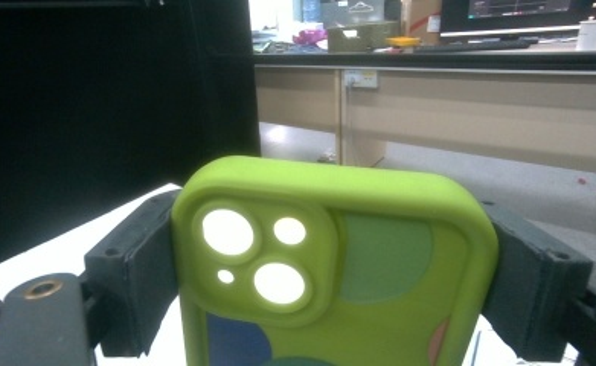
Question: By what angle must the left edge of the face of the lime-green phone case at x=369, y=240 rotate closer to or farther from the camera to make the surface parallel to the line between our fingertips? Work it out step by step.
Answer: Normal (right, down, forward): [-0.09, 0.29, -0.95]
Line between the fingertips: [1.00, 0.01, 0.05]
Result: turn it 7° closer to the camera

